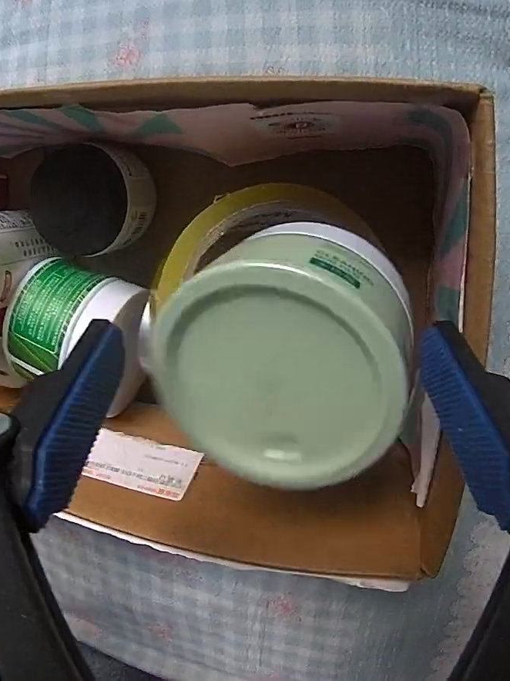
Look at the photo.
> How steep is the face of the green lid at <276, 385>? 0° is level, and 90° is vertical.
6 deg.
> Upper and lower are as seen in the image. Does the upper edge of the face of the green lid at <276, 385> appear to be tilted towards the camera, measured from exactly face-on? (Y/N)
Y
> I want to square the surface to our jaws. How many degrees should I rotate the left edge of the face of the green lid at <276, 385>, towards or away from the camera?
Turn it 12 deg towards the camera.
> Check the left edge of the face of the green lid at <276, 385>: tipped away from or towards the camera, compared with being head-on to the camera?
Away.
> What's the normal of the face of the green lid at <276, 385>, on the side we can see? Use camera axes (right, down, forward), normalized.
(-0.24, 0.41, -0.88)
